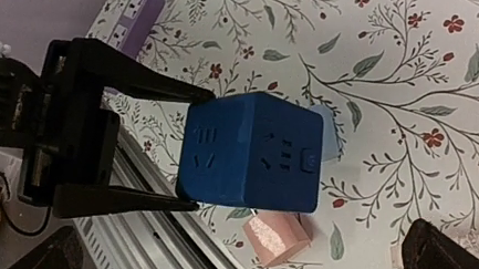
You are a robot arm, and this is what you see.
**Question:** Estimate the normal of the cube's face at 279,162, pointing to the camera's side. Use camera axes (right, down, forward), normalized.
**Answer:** [0.59, -0.07, -0.80]

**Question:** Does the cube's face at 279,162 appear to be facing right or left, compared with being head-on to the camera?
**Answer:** right

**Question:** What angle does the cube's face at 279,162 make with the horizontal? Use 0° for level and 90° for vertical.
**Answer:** 73 degrees

